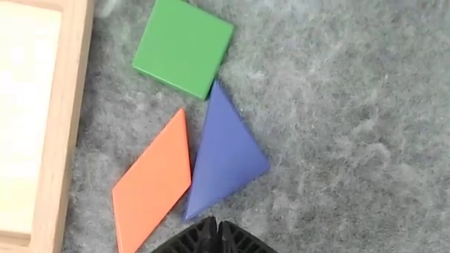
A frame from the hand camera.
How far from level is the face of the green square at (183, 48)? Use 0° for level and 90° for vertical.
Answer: 2°.
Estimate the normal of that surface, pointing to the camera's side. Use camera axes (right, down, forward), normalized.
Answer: (0.06, -0.05, -1.00)
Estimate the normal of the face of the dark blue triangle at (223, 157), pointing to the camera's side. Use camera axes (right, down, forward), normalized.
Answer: (0.04, -0.11, -0.99)
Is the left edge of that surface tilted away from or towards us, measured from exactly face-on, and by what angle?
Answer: Towards by 2°.
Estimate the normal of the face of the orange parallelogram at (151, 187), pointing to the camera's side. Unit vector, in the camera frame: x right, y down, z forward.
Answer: (0.01, -0.11, -0.99)
